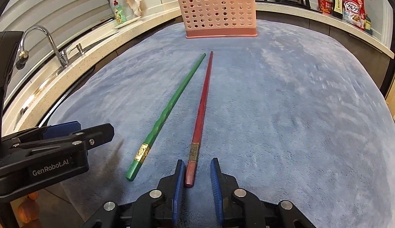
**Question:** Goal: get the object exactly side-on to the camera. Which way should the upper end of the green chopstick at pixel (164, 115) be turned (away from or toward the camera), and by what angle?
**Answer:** Turn it 44 degrees toward the camera

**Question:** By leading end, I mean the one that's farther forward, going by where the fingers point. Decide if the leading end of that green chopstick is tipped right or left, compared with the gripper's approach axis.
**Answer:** Right

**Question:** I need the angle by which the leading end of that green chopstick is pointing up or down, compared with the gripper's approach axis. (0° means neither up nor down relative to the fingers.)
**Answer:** 38 degrees up

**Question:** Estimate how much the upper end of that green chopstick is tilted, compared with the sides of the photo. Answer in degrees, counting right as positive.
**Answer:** 31

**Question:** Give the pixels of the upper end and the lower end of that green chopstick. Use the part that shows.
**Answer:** (205, 53) and (128, 180)

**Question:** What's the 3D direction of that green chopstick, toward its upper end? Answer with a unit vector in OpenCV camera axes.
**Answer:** (0.31, -0.70, 0.64)

